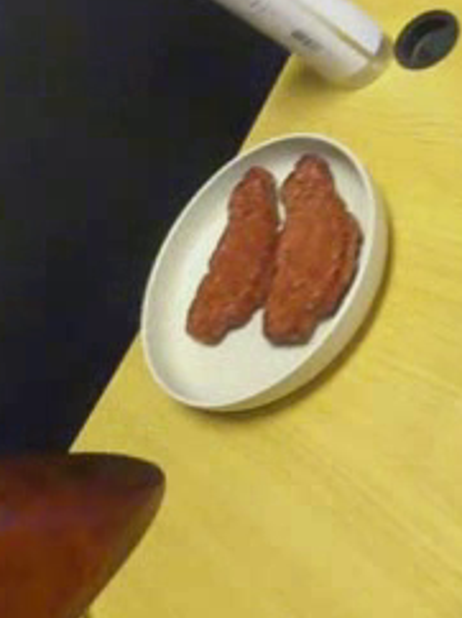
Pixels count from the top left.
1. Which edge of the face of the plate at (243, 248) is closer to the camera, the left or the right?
right
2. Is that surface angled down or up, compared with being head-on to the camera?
up
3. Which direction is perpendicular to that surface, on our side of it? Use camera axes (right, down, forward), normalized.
x=-0.73, y=-0.36, z=-0.59
